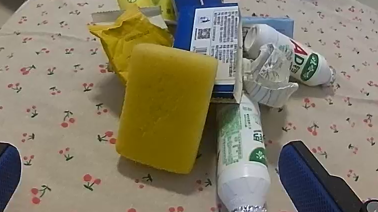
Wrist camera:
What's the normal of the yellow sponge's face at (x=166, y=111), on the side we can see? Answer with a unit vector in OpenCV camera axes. (-0.14, 0.14, -0.98)
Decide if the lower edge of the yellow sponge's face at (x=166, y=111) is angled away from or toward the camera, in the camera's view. Away from the camera.
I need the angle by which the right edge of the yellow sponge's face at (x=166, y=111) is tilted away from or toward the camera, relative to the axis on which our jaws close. 15° toward the camera.
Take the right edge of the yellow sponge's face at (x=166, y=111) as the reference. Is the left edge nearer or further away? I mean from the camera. Further away.
